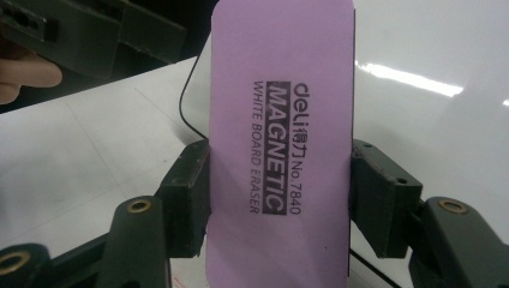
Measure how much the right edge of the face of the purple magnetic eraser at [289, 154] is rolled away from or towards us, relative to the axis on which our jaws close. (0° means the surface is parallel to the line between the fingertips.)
Towards us by 6°.
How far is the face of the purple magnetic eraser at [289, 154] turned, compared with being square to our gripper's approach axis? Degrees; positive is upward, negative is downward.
13
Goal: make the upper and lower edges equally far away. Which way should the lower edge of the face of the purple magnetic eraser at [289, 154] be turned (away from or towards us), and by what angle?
Turn it towards us by 7°.
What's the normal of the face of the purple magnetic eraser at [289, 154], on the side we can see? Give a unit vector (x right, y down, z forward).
[-0.10, 0.08, -0.99]
